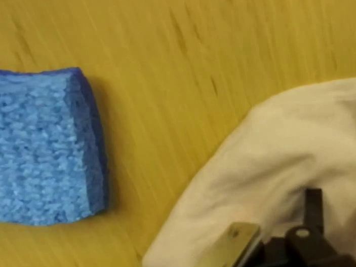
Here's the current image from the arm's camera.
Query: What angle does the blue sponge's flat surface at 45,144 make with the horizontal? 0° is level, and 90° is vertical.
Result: 2°.
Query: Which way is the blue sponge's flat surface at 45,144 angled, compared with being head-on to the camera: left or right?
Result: Left.
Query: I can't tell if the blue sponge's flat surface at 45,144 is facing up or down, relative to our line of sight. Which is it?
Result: Down.
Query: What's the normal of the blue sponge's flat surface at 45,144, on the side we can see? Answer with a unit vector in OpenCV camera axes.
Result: [-0.29, 0.34, -0.89]
